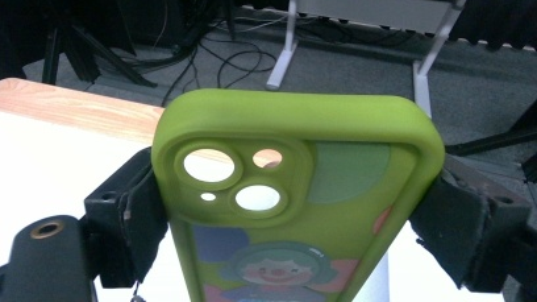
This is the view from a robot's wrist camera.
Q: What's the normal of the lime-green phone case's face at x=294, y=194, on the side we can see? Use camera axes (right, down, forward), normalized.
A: (0.03, 0.63, -0.77)
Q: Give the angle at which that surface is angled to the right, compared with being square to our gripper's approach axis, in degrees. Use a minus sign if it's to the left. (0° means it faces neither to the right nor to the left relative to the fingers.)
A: 0
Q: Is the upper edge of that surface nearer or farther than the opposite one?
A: Nearer
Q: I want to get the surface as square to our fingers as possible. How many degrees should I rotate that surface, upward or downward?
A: Turn it 20° up
